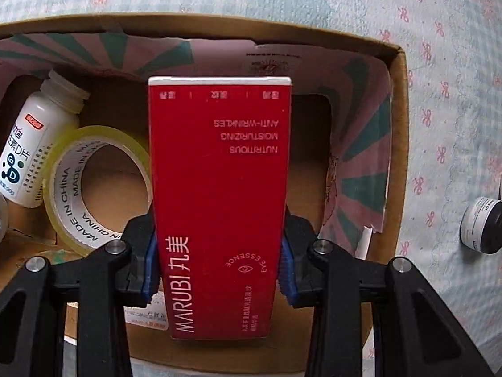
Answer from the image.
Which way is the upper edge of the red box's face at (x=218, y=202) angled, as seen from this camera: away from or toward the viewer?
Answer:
Toward the viewer.
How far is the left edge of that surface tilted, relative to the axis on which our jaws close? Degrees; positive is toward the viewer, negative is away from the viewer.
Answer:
0
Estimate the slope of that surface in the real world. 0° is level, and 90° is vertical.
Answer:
10°.
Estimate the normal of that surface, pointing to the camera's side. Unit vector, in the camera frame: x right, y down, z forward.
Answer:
(0.13, 0.33, -0.94)
